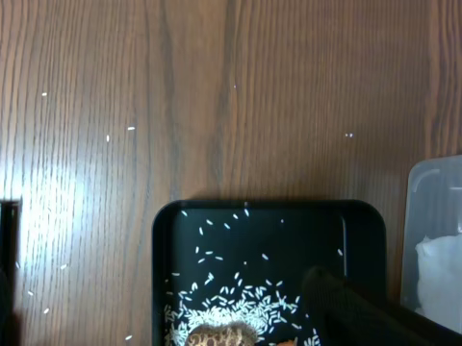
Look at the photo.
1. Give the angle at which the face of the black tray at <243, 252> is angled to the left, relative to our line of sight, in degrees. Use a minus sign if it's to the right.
-14
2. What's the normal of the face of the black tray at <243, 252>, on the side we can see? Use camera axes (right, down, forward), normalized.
[0.20, -0.05, -0.98]
